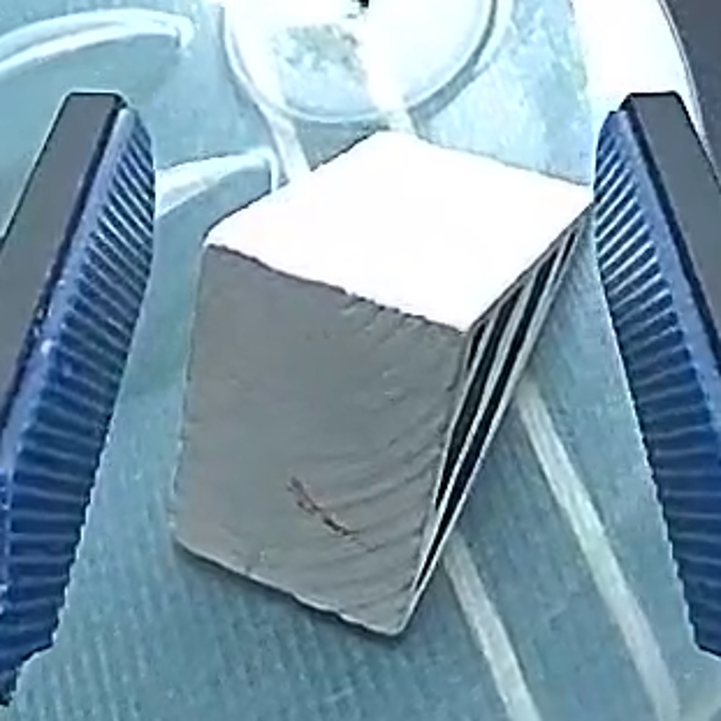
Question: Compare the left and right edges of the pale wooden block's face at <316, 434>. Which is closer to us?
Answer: right

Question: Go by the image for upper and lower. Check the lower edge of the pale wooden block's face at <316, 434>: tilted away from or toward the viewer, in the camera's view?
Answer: away

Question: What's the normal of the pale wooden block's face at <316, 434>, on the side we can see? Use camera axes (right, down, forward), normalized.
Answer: [-0.42, 0.45, -0.79]

